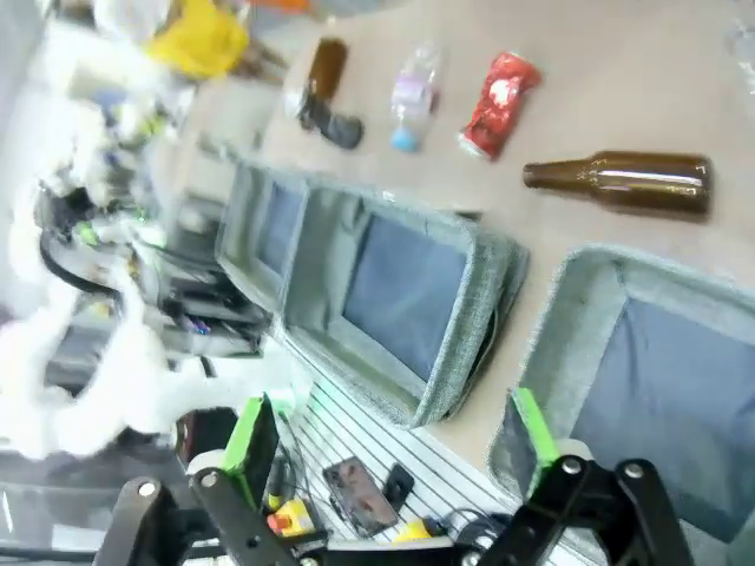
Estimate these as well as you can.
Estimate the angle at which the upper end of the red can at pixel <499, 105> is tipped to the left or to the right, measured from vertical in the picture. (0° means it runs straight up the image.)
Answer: To the right by 23 deg
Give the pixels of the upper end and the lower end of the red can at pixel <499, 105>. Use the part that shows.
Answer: <520, 57> and <478, 154>
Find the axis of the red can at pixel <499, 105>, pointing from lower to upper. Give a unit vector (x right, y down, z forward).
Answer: [0.37, -0.87, -0.31]
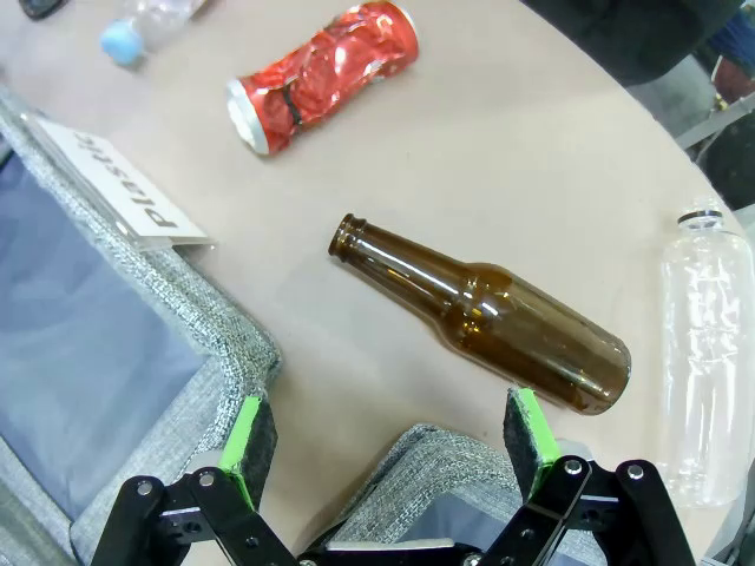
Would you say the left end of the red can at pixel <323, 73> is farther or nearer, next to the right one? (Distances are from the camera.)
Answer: Nearer
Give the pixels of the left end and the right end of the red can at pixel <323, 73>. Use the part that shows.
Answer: <238, 133> and <411, 20>
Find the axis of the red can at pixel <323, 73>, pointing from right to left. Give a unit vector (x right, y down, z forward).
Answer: [-0.73, 0.66, -0.17]
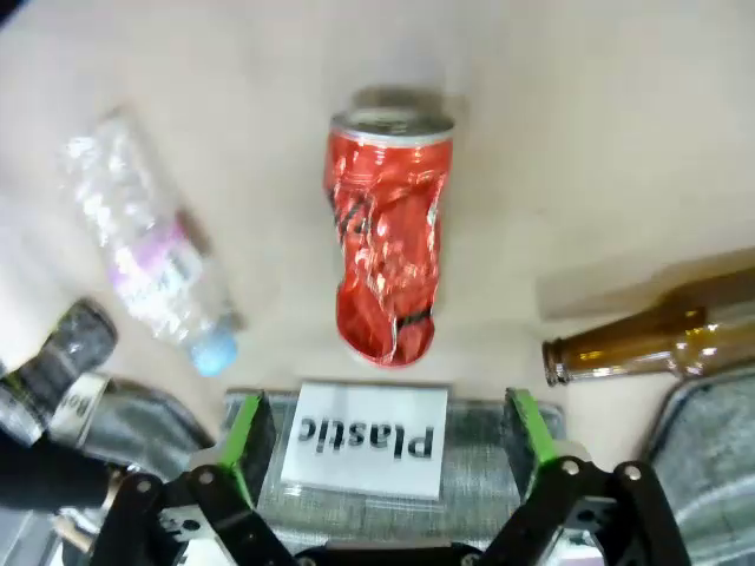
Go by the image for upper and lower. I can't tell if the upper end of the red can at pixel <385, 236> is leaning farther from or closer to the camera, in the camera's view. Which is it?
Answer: Closer to the camera
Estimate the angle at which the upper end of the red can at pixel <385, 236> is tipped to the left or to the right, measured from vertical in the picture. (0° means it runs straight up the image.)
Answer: To the right by 1 deg
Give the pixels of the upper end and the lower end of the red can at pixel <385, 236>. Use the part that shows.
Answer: <388, 107> and <382, 365>
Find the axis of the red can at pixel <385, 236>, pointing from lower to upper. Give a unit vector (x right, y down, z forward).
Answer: [0.01, -0.79, -0.62]
